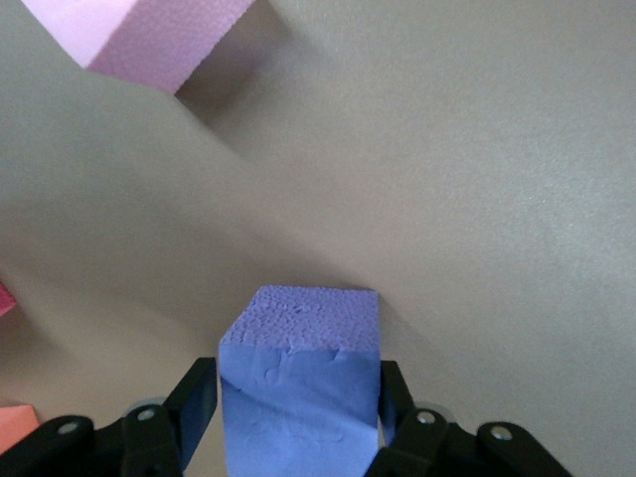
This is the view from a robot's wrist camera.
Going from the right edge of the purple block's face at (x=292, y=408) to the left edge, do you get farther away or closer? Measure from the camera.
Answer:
farther away
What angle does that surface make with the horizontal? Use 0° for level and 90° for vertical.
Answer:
3°
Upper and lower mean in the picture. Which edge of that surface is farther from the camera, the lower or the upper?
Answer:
lower
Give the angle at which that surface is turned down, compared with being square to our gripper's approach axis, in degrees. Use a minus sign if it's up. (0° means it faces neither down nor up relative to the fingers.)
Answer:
7
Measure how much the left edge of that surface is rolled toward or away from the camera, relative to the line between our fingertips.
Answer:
away by 5°
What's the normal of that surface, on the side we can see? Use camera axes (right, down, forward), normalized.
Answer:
x=-0.09, y=0.19, z=-0.98
